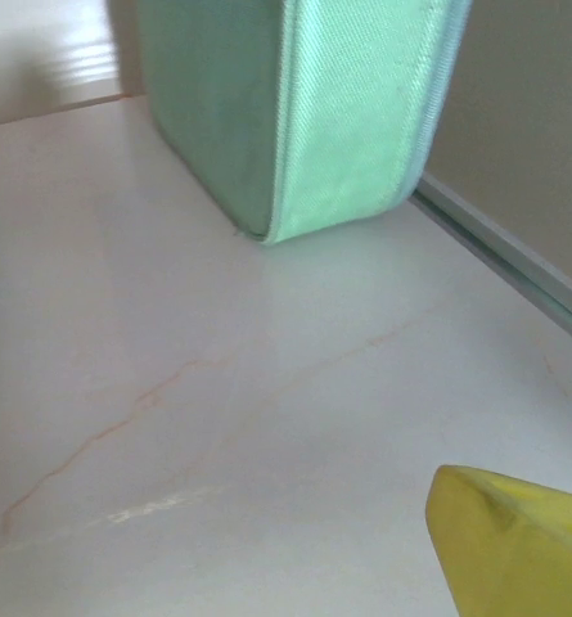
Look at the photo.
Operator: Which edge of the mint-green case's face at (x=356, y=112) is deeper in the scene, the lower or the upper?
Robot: Lower.
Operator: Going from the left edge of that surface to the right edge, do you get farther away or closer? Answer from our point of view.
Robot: Farther away.
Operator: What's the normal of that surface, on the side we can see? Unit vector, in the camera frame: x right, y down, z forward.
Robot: (0.49, 0.64, -0.60)
